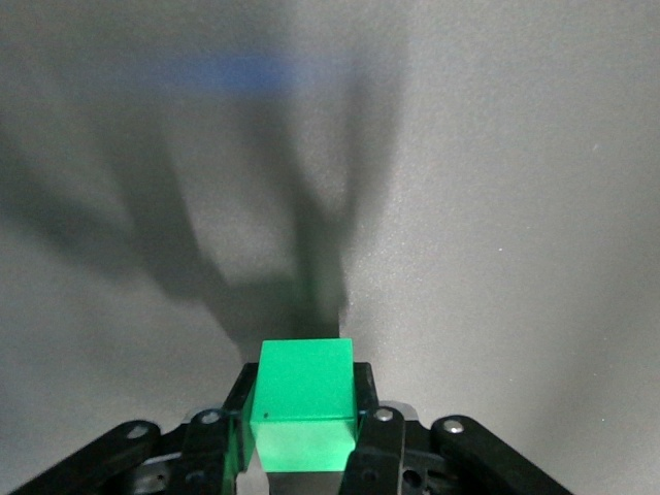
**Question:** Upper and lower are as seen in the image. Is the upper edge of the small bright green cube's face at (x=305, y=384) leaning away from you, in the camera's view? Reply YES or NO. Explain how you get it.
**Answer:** Normal (right, down, forward): (-0.04, -0.85, -0.53)
Result: YES

